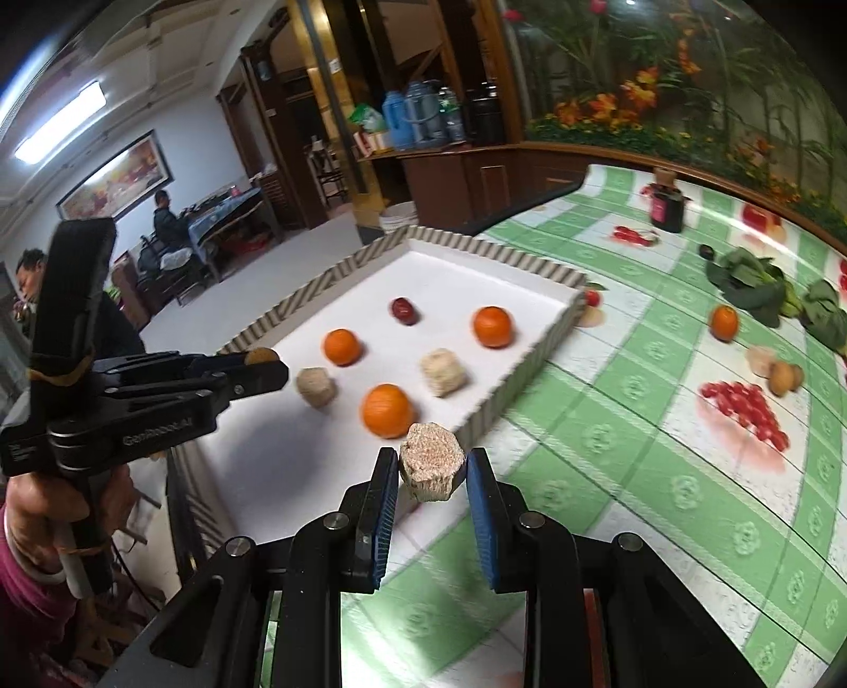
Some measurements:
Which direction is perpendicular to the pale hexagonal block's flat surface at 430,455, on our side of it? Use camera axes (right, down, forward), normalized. [-0.05, -0.73, -0.69]
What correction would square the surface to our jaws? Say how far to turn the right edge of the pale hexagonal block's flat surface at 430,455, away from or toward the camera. turn it away from the camera by 3°
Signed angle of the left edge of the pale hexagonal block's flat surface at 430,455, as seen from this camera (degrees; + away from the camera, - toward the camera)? 2
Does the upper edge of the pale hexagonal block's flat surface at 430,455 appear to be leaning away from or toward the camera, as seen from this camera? away from the camera
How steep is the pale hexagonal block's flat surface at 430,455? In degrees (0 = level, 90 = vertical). 9°
